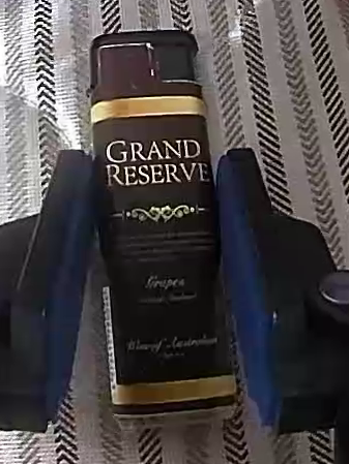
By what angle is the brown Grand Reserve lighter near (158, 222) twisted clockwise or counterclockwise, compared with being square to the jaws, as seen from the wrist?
7° counterclockwise

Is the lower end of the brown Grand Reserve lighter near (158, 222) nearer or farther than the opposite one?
Nearer

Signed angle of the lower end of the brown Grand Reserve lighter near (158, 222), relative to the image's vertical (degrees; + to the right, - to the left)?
6

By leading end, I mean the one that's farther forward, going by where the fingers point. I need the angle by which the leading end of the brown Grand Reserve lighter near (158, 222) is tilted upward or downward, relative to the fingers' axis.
46° upward

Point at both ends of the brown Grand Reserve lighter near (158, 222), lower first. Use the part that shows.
(177, 413) and (139, 30)

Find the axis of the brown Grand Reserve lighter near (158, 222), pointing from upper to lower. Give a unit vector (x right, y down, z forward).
(0.10, 0.98, -0.14)

